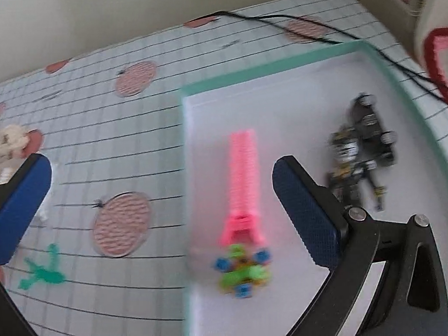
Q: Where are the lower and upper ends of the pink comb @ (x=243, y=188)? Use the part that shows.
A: (x=242, y=246) and (x=242, y=129)
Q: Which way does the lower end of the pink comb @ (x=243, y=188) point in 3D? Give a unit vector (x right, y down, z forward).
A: x=-0.02, y=0.88, z=-0.48
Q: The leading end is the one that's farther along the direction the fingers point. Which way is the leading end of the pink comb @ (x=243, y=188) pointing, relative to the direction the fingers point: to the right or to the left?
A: To the right
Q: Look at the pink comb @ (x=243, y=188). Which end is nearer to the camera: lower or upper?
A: The lower end
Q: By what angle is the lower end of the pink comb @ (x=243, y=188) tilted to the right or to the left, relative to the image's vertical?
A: 0 degrees
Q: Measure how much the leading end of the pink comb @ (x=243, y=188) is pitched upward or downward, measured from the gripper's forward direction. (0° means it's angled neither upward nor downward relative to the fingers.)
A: Upward by 28 degrees
